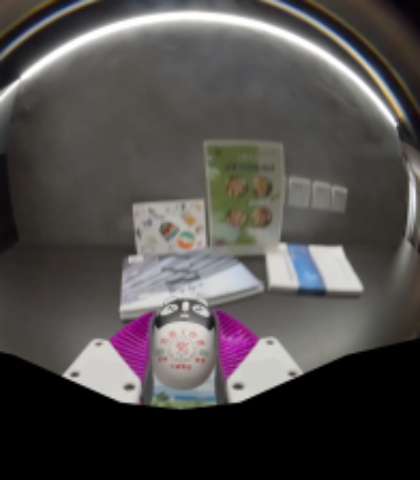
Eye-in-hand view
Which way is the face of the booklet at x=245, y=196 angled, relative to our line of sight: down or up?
Down.
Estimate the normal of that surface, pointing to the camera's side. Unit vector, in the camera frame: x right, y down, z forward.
x=0.04, y=0.41, z=-0.91
